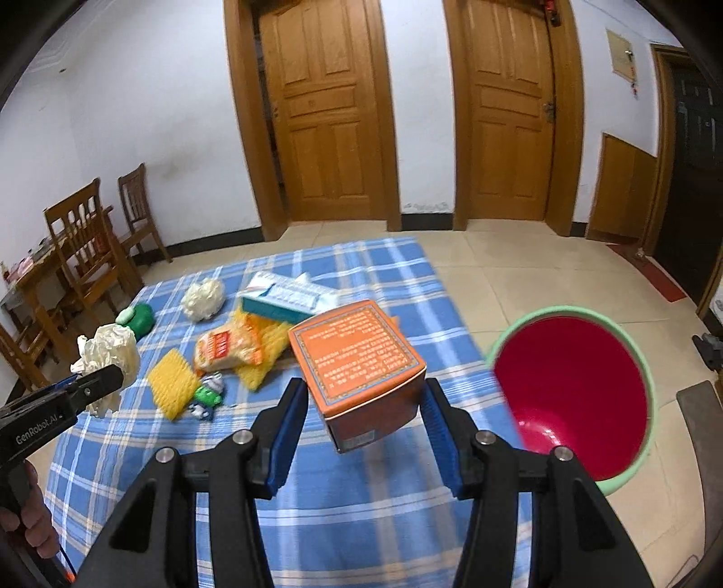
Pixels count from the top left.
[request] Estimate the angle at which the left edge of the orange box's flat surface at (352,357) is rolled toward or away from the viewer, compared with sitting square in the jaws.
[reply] 4 degrees away
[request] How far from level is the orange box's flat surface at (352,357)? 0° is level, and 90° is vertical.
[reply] 7 degrees
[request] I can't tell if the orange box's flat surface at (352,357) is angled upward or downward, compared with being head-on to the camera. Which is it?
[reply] Up
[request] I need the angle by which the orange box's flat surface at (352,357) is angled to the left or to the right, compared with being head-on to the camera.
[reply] 7 degrees left
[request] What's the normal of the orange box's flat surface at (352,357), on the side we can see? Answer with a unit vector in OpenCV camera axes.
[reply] (-0.07, -0.74, -0.67)
